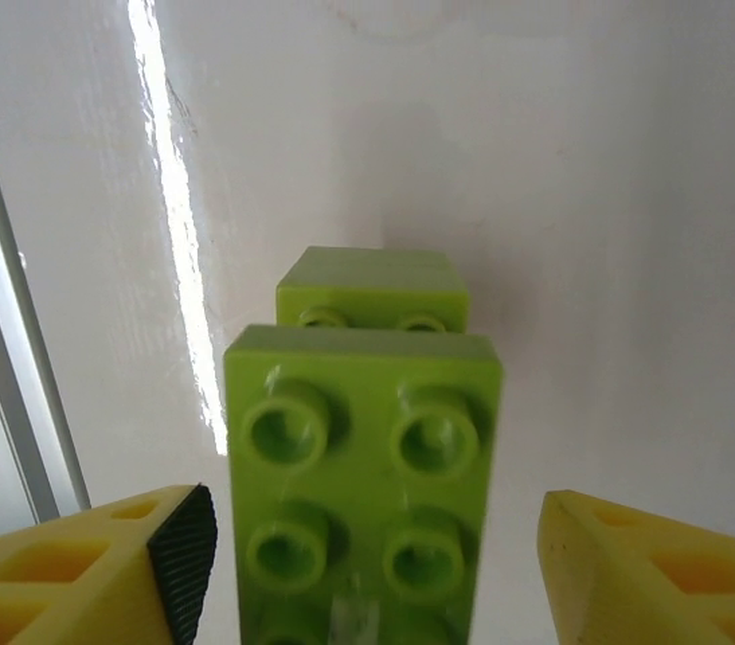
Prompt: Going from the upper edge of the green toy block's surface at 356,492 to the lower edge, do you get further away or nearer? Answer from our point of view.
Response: further away

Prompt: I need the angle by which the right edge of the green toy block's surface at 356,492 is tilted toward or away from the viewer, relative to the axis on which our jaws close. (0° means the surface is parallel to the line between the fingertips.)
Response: 2° toward the viewer

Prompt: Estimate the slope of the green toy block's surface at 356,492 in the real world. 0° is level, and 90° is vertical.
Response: 4°

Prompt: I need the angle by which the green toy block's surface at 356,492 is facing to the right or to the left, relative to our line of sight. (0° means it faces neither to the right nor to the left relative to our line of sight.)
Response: 4° to the left

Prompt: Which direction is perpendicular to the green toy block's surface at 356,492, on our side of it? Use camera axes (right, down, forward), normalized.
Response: (-0.04, 0.24, -0.97)

